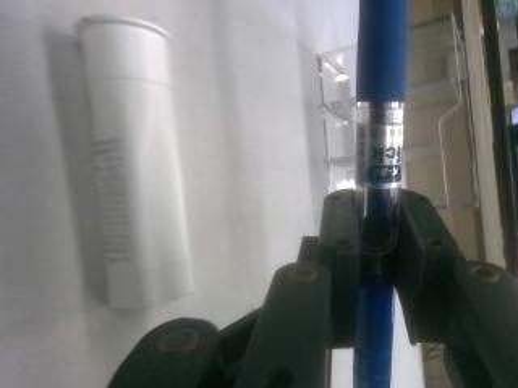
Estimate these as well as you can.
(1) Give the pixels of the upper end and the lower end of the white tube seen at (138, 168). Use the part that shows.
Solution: (126, 18) and (149, 307)
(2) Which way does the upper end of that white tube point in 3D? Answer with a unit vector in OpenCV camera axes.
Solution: x=-0.06, y=-1.00, z=-0.06
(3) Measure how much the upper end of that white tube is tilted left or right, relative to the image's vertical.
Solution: left by 5 degrees
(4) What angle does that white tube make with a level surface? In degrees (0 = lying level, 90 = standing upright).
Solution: 5 degrees
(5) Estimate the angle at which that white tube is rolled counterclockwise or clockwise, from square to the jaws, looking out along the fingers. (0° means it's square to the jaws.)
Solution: counterclockwise by 3 degrees
